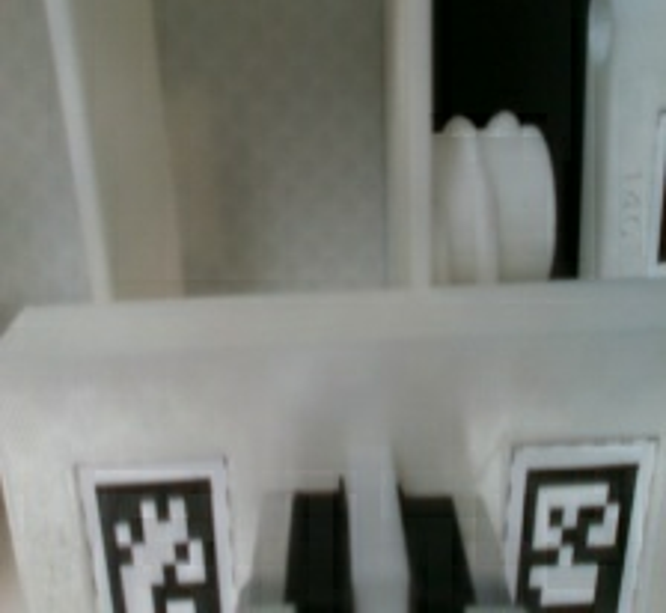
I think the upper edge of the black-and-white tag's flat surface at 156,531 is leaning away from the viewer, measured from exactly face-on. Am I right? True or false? false
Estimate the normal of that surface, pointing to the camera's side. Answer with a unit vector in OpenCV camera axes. [0.01, 0.39, -0.92]
